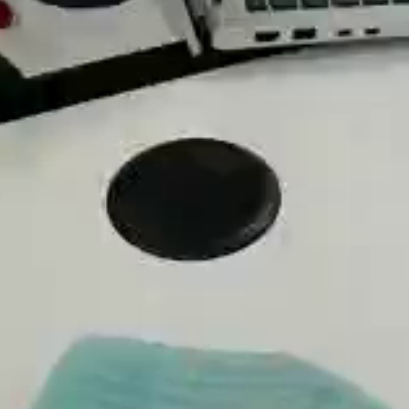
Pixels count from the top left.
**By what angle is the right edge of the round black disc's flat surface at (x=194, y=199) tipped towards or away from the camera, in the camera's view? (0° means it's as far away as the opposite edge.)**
6 degrees towards the camera

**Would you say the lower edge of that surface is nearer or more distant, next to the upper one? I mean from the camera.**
nearer

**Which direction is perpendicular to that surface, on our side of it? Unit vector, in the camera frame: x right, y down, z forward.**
[-0.05, -0.78, -0.63]

